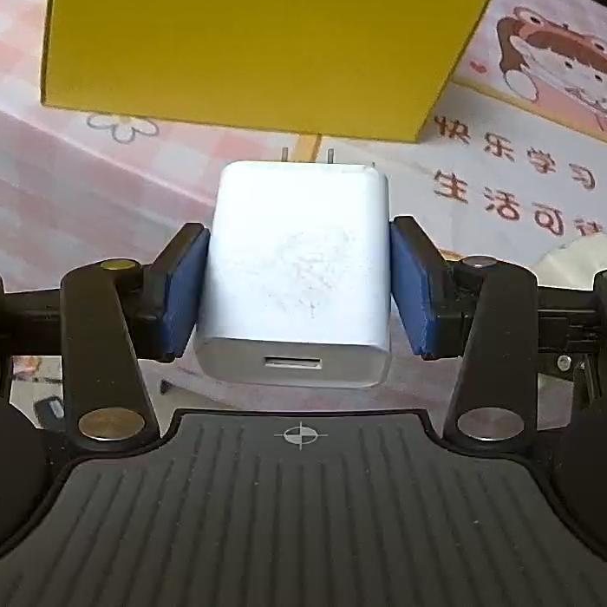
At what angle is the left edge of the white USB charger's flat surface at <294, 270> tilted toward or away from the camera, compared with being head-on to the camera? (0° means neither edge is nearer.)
0°

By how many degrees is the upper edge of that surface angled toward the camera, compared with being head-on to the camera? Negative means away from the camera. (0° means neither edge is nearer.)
-29

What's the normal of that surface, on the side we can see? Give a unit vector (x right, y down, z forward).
(0.01, -0.44, -0.90)

